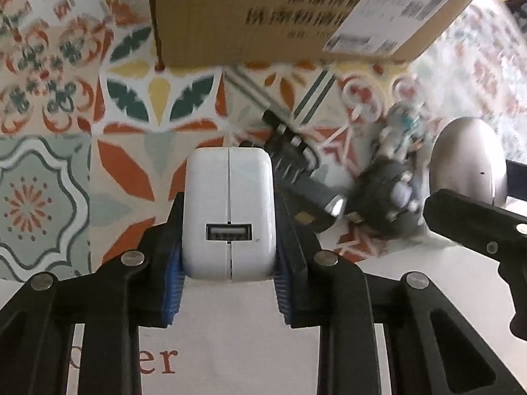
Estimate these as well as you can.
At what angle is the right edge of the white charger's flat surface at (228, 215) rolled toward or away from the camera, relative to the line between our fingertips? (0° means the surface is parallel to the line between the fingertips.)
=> 0°
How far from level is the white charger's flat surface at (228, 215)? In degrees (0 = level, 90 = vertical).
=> 6°
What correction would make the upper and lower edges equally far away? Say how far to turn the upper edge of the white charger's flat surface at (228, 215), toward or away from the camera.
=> turn it 6° toward the camera
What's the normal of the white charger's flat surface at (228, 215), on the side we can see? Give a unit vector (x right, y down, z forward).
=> [0.12, -0.16, -0.98]
